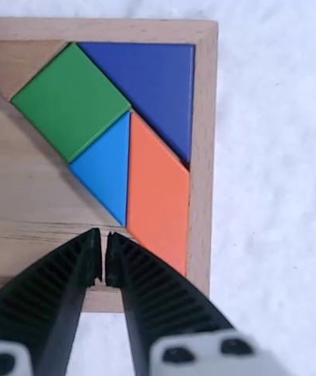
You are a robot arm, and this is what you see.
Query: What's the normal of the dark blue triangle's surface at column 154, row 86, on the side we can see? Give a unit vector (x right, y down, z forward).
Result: [0.13, 0.00, -0.99]
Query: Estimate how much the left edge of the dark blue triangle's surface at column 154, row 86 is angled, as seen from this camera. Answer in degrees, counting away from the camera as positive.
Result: -7
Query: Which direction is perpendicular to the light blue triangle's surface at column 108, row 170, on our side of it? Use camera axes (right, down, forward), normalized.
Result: [0.11, 0.03, -0.99]
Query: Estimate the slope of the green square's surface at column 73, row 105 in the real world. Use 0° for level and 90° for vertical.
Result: 2 degrees
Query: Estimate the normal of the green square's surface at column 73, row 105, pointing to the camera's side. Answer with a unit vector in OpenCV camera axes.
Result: [0.08, 0.00, -1.00]
